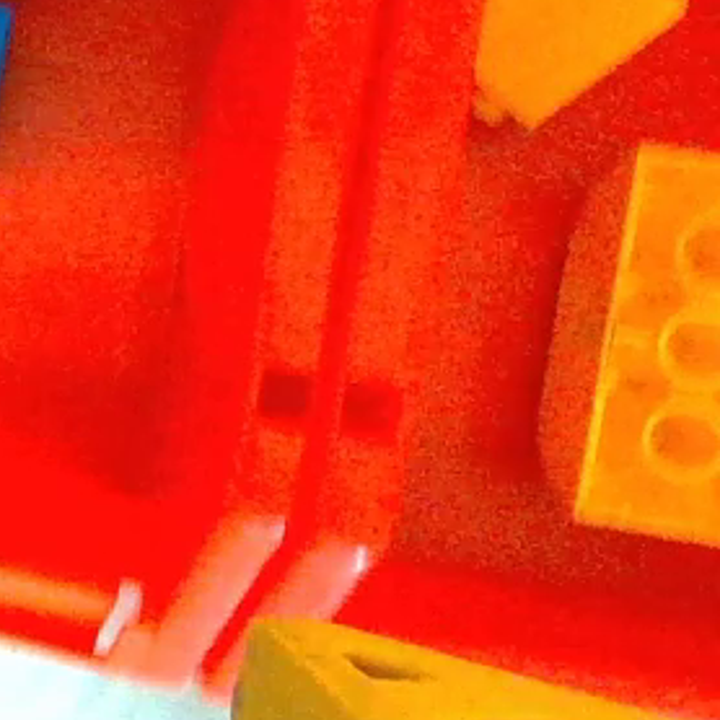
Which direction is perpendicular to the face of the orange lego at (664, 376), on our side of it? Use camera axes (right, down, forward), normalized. x=0.27, y=0.03, z=-0.96
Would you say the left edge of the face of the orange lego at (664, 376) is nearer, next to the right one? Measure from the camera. Yes
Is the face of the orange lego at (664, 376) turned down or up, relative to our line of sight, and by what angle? 3 degrees down
